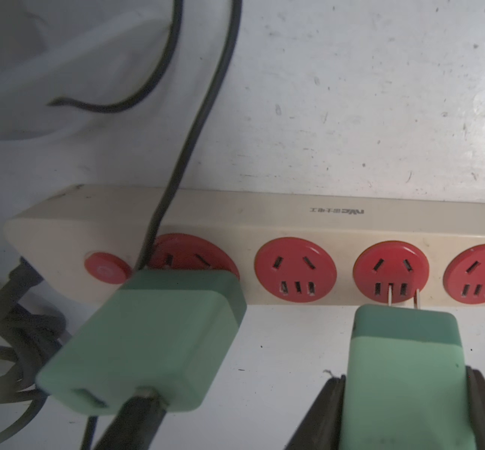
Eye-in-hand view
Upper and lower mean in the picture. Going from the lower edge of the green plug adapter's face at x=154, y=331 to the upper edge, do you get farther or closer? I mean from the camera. farther
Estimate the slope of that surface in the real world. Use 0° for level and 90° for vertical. 90°
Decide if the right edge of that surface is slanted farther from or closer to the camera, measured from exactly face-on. closer to the camera
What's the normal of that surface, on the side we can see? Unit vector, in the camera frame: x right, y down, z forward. (-0.16, -0.82, -0.56)
